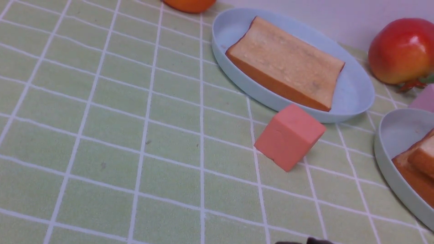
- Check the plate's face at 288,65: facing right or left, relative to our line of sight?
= right
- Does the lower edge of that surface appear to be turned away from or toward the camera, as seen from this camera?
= toward the camera
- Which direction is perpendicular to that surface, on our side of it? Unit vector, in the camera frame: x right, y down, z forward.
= [0.39, -0.71, -0.59]
